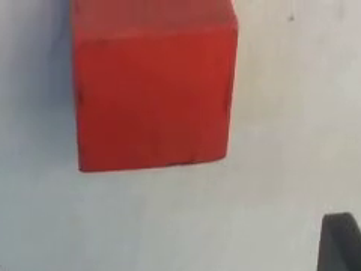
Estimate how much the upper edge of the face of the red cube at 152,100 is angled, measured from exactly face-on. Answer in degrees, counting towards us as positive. 30
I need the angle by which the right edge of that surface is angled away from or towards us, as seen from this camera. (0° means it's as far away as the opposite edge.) Away from us by 7 degrees.
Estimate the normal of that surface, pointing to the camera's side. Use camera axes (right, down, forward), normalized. [0.13, 0.53, -0.84]
